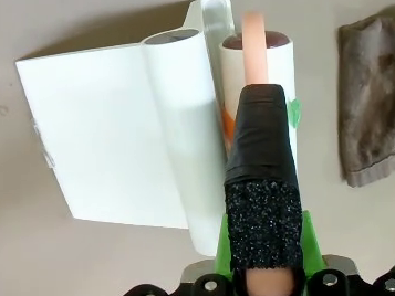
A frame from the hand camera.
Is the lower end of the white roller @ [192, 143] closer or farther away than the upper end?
farther away
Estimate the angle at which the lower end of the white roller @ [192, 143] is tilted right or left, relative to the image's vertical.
right by 10 deg
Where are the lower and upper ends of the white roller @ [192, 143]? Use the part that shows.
[214, 255] and [173, 30]
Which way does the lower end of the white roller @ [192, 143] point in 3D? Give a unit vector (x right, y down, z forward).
(0.15, 0.87, 0.47)
